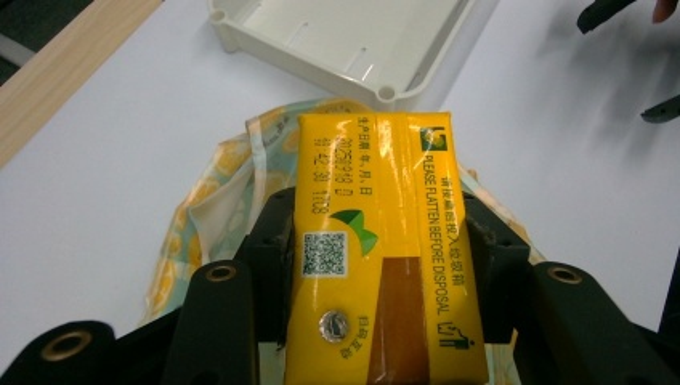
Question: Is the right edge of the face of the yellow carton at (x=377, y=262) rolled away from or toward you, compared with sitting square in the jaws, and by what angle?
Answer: 0°

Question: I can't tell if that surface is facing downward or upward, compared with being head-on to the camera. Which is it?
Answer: up

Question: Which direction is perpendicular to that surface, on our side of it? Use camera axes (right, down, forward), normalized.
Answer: x=0.00, y=-0.39, z=-0.92

